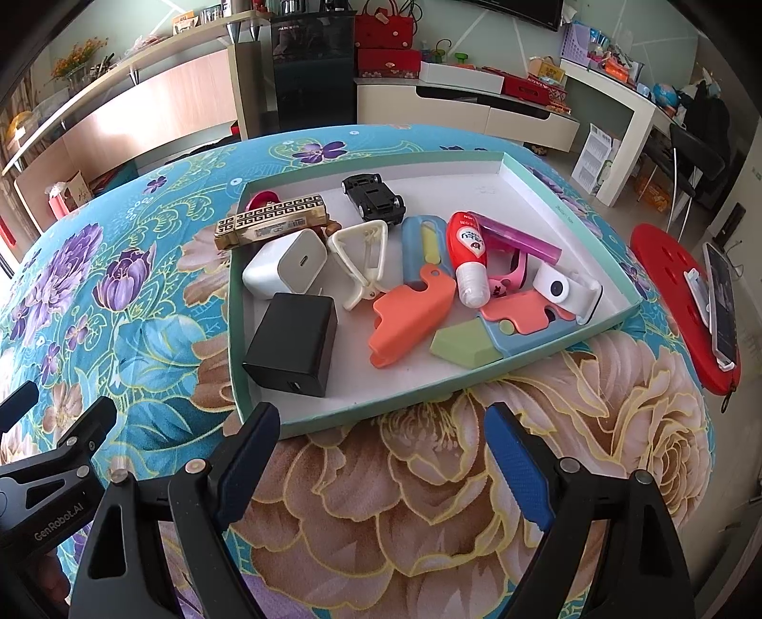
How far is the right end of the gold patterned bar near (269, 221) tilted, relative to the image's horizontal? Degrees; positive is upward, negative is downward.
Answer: 17
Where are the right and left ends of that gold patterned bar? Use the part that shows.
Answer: (326, 206) and (214, 240)
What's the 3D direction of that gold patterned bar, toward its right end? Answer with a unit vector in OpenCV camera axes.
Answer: x=0.94, y=-0.28, z=0.21
